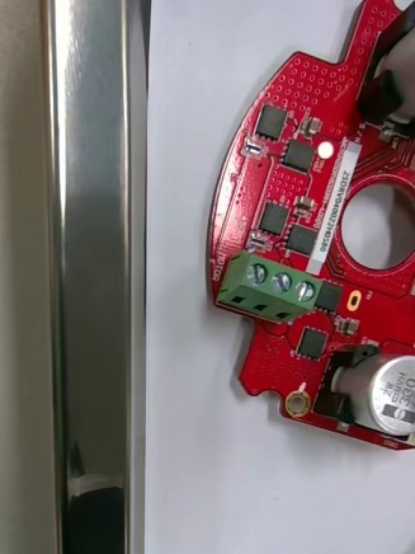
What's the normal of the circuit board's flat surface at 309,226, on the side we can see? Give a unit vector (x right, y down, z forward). (0.32, -0.07, -0.95)
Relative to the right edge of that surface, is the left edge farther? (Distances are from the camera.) no
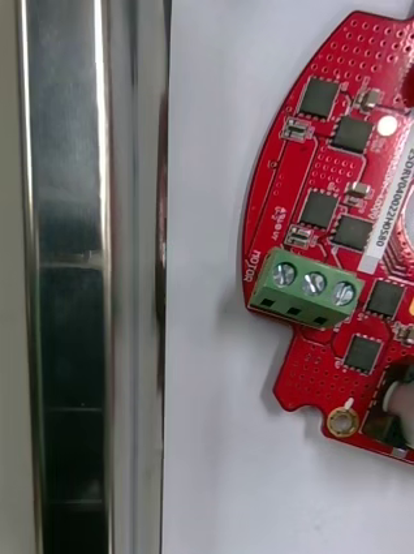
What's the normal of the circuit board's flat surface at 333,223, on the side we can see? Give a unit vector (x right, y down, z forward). (0.16, -0.05, -0.99)
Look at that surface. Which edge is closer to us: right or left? the left edge
